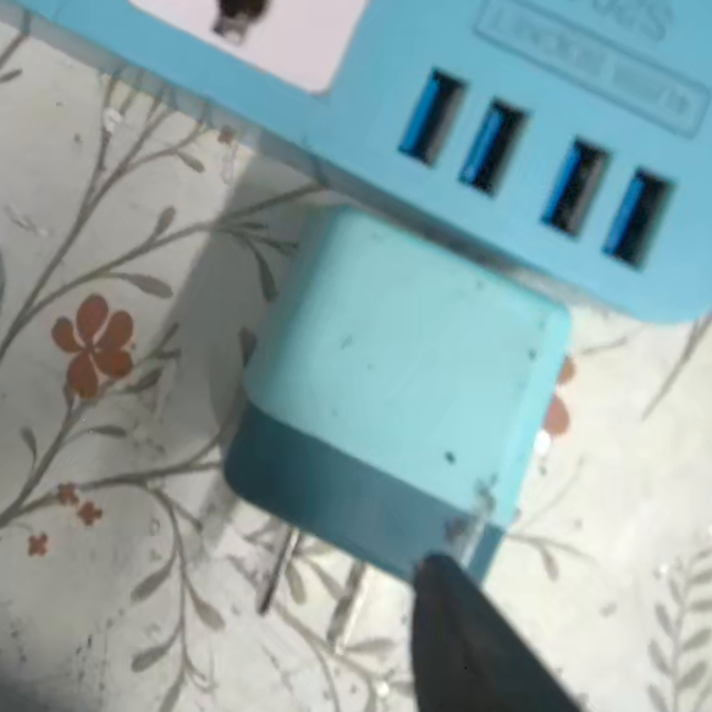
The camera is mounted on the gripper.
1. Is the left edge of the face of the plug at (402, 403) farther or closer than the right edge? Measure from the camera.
closer
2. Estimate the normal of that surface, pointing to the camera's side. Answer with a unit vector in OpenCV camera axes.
x=0.19, y=0.12, z=-0.97
